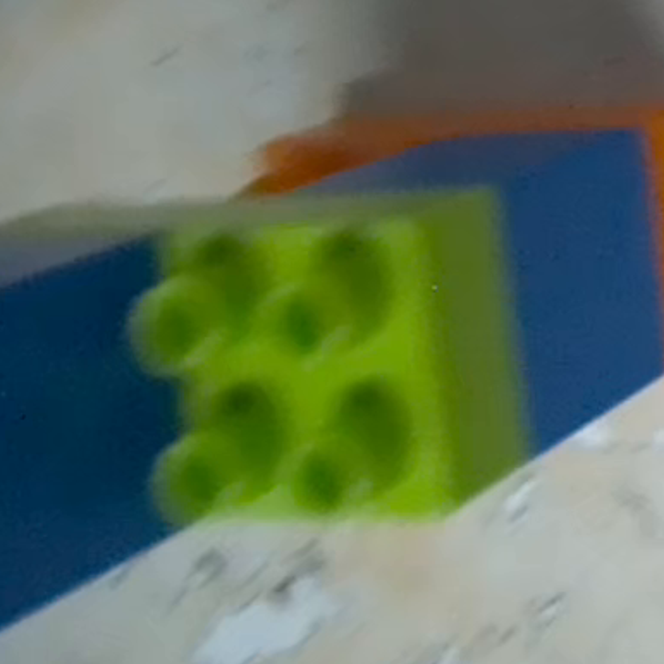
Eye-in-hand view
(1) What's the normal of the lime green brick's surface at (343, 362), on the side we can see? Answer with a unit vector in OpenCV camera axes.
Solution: [-0.74, 0.36, -0.58]
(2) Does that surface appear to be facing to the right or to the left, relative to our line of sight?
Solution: Left
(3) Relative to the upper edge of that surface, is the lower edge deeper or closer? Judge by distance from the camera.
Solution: Deeper
